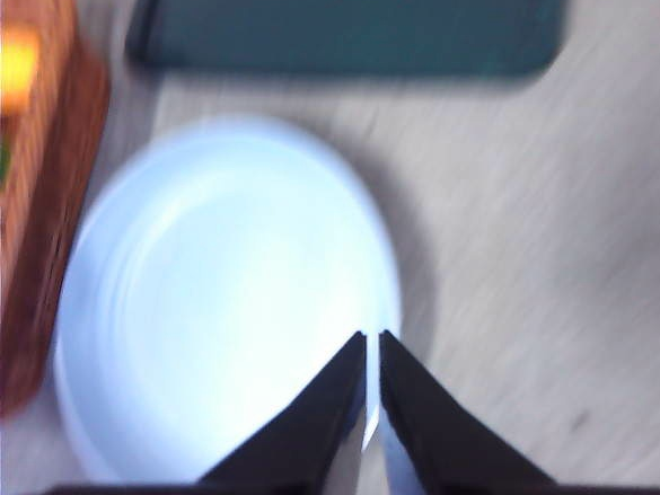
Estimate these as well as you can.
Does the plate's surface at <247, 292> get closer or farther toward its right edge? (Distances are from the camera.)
closer

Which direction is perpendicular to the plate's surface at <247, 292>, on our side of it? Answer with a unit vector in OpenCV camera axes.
x=-0.43, y=-0.15, z=-0.89

